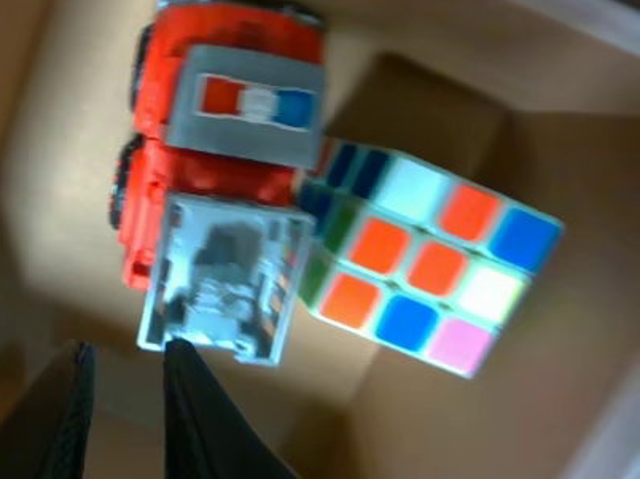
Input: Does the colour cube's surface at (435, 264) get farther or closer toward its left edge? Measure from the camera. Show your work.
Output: Normal (right, down, forward): [0.29, 0.28, -0.92]
Result: closer
